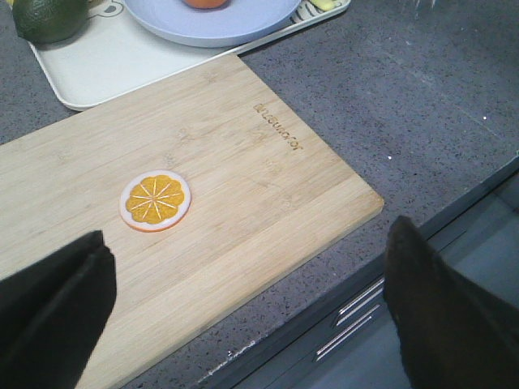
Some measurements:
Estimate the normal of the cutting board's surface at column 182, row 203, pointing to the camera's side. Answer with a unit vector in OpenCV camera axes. [0.01, -0.54, -0.84]
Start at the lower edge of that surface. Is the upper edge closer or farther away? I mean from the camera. Farther away.
